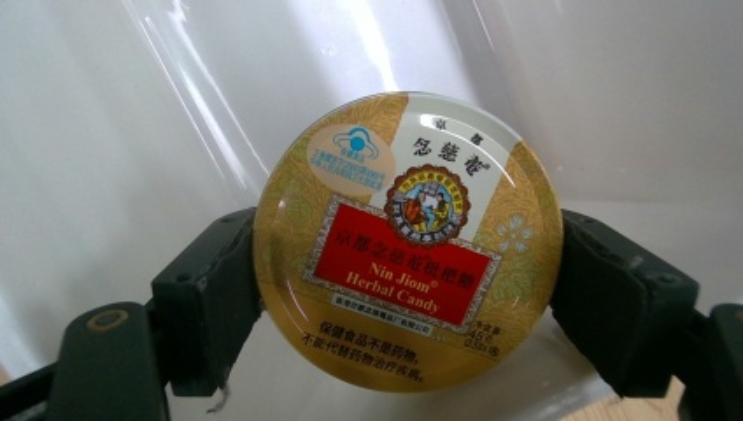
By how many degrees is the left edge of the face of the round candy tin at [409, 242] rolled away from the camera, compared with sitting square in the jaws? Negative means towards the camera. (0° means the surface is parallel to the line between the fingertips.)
-2
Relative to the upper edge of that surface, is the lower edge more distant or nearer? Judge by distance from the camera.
More distant
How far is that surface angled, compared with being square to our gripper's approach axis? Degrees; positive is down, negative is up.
-4
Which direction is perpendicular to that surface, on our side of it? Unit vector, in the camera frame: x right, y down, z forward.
(0.03, 0.24, -0.97)
